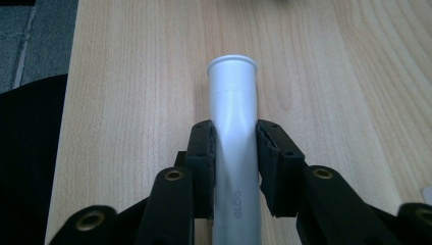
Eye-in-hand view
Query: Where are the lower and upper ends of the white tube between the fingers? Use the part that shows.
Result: <239, 244> and <232, 55>
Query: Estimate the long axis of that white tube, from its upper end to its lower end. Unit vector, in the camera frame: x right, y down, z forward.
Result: [0.01, 0.97, -0.25]
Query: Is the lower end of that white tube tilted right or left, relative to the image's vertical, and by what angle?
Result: right by 2°
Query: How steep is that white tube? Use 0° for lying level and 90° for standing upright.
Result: 5°
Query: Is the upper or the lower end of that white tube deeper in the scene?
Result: upper
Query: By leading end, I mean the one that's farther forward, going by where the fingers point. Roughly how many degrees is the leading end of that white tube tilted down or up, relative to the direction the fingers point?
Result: up by 58°
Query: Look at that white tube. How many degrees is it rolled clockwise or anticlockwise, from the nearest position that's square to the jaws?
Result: anticlockwise by 1°
